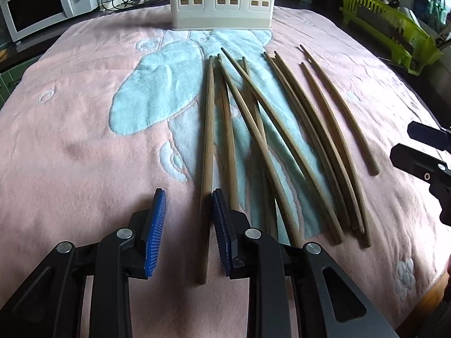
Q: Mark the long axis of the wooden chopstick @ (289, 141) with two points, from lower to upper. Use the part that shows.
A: (340, 243) and (221, 48)
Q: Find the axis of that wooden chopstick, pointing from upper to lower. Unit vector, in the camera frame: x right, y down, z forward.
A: x=0.35, y=0.84, z=-0.41
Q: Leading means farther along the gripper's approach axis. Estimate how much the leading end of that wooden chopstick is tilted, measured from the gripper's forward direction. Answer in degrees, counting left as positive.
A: 19
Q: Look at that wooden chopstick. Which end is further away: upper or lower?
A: upper
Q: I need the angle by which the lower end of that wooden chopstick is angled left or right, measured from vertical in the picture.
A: 31° right
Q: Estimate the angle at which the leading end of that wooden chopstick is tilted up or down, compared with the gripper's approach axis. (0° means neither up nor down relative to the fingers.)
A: 38° up
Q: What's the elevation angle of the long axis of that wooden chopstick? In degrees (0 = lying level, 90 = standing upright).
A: 3°
